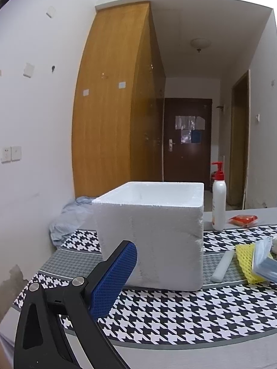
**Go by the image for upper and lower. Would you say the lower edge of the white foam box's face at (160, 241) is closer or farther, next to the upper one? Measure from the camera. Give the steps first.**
Normal (right, down, forward): [-0.33, 0.20, -0.92]
Result: farther

